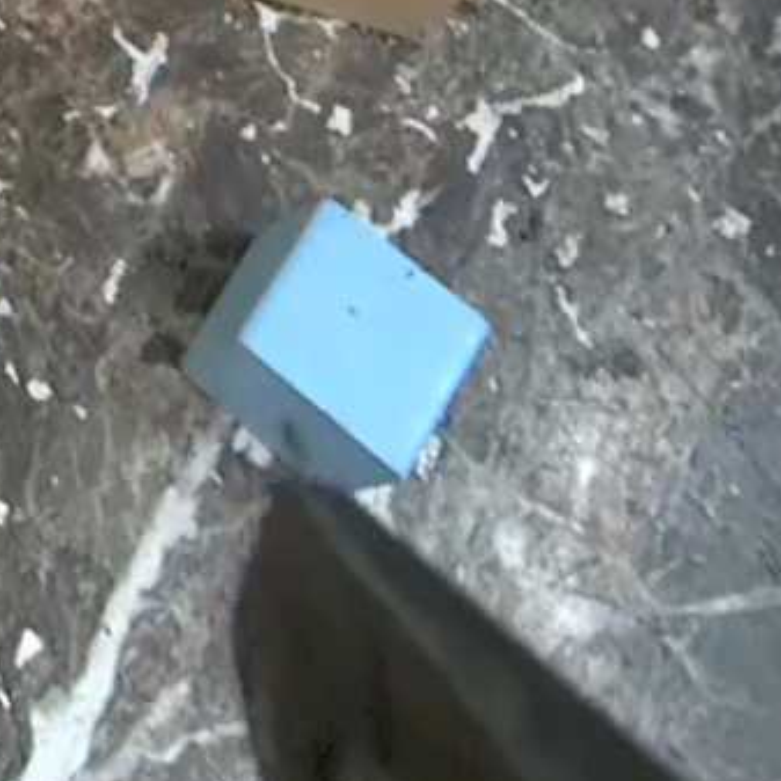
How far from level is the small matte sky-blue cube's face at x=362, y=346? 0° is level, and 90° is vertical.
1 deg
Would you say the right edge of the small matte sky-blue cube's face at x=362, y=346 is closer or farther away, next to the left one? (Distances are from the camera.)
farther away
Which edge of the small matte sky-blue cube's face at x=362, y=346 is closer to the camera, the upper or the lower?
lower
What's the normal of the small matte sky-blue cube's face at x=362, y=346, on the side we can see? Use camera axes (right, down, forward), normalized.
(0.40, -0.18, -0.90)
